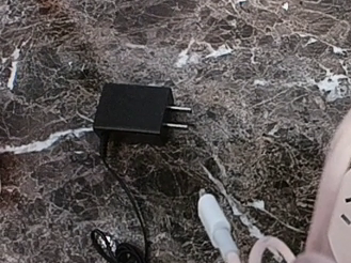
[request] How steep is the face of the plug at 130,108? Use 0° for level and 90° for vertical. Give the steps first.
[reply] Normal (right, down, forward): [-0.11, -0.36, -0.93]
Up: [-0.11, -0.35, -0.93]
Result: 1°
